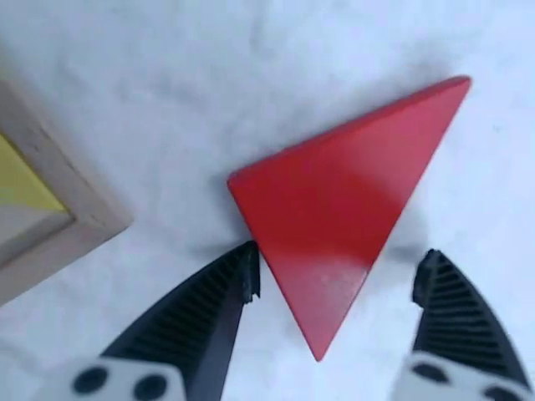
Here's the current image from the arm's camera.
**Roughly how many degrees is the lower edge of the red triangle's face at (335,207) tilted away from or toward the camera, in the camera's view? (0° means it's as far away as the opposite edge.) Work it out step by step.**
Normal (right, down, forward): [0.02, 0.35, -0.94]
Result: Away by 22°.

